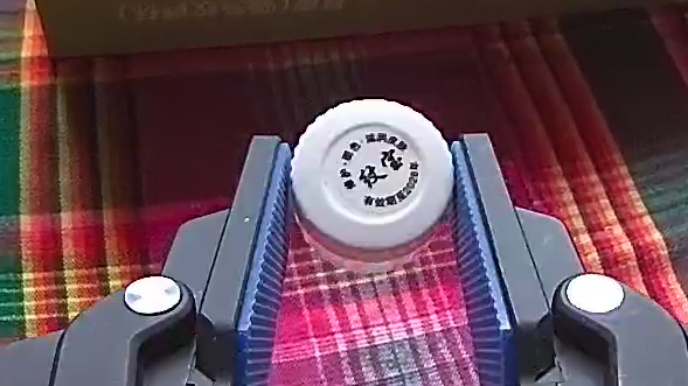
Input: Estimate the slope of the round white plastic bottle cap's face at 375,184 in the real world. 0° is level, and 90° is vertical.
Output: 16°
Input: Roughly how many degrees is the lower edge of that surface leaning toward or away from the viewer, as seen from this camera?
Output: Toward by 15°
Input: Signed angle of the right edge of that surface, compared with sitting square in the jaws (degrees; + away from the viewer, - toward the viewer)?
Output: -2
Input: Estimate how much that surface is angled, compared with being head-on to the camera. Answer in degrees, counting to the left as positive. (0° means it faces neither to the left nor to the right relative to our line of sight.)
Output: 0
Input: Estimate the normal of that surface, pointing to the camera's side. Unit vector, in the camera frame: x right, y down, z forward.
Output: (-0.04, -0.24, -0.97)
